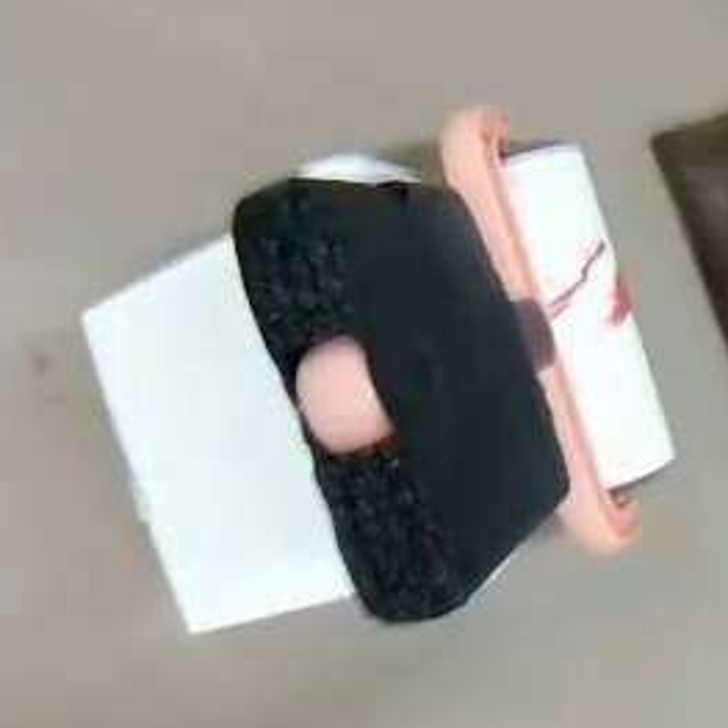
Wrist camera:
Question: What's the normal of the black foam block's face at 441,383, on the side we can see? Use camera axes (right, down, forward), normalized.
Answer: x=0.83, y=-0.32, z=-0.47

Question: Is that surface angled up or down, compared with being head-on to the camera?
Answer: up

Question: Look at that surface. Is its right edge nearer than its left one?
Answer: no

